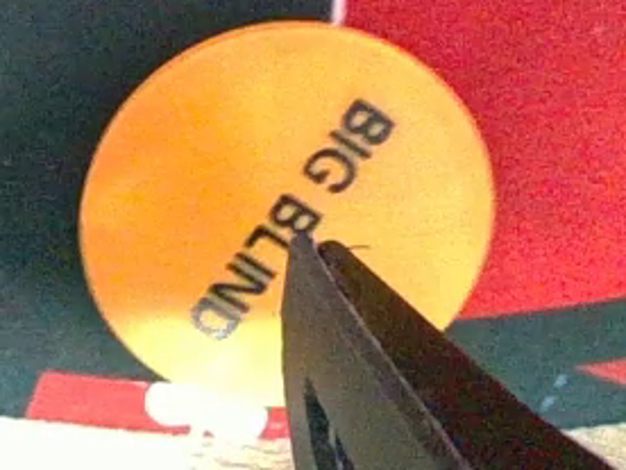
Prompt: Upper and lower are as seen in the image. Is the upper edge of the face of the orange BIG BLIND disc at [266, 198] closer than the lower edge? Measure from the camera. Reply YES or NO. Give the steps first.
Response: Normal (right, down, forward): [0.21, 0.45, -0.87]
Result: YES

